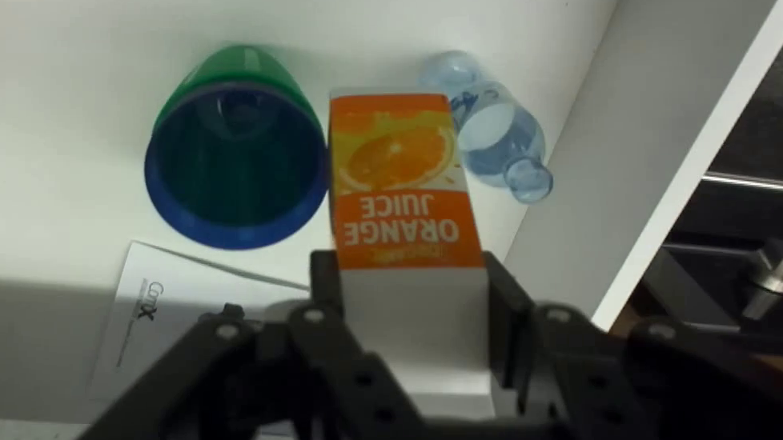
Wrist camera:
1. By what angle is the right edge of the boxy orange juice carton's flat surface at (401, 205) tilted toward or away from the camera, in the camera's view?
7° away.
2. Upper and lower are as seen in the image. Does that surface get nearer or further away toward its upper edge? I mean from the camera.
Further away.
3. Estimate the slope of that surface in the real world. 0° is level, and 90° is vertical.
65°.
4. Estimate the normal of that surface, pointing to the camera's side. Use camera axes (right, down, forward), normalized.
x=0.09, y=-0.54, z=-0.84
